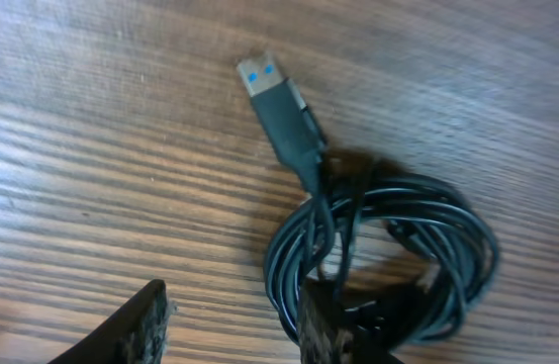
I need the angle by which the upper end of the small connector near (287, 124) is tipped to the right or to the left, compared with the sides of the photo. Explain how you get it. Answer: Ends: upper (251, 55); lower (322, 190)
Result: 28° left
